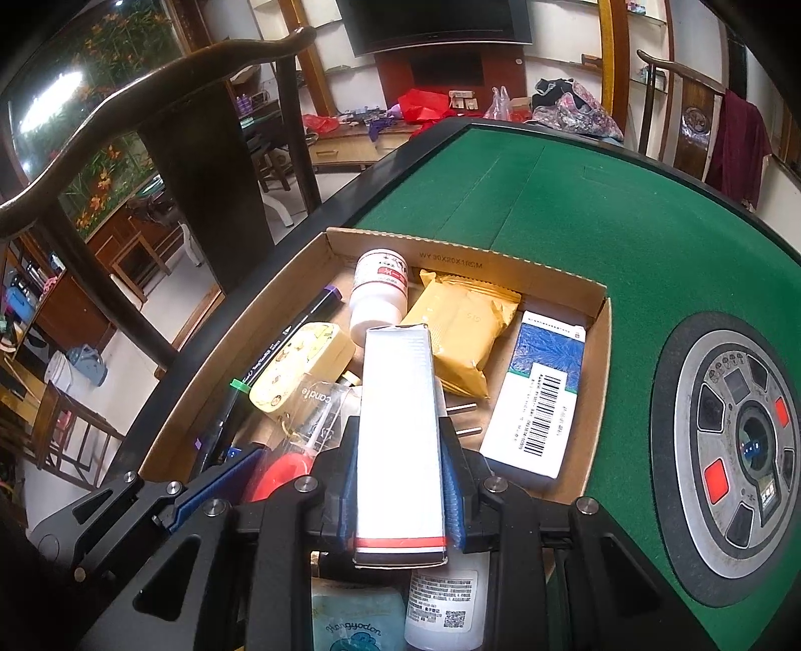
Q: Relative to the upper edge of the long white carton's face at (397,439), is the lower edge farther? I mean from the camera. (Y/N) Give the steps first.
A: Normal (right, down, forward): (-0.03, -0.68, -0.74)
Result: N
